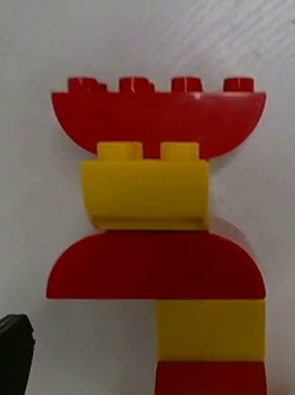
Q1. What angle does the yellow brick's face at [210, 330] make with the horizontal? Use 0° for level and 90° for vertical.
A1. 7°

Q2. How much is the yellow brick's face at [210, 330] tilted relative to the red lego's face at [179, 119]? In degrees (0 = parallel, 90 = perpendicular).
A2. 7°

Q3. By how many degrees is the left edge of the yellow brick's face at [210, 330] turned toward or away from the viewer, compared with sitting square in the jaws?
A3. away by 2°

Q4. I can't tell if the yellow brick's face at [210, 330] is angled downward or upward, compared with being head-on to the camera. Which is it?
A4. down

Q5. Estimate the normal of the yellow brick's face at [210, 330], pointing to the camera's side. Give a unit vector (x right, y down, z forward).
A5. x=-0.10, y=0.24, z=-0.97

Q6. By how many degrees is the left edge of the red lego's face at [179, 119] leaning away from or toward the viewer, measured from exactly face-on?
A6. toward by 3°

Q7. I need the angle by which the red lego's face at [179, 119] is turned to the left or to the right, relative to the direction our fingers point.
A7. right by 5°

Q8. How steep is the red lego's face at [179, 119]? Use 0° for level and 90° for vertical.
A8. 7°

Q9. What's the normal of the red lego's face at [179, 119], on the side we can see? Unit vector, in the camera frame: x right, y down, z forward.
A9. x=0.00, y=0.18, z=-0.98

